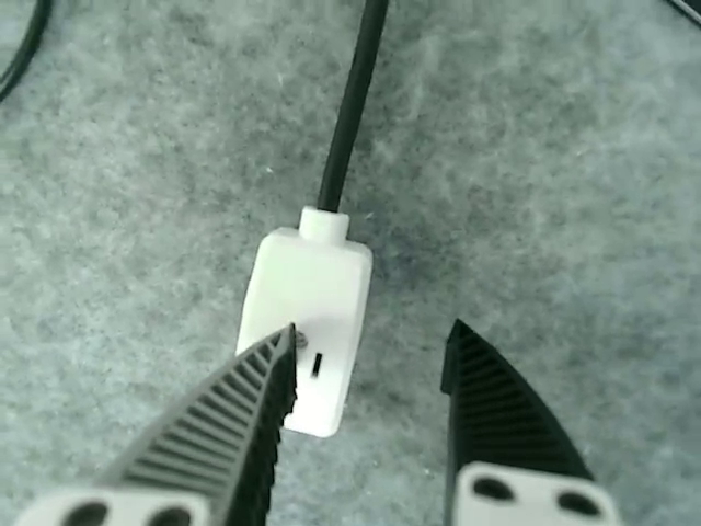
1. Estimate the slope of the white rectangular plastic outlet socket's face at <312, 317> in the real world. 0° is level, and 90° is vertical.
4°.
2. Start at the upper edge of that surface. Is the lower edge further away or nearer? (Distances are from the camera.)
Further away.
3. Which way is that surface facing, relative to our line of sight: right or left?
Left.
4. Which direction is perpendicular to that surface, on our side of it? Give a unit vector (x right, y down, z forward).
[-0.10, 0.21, -0.97]
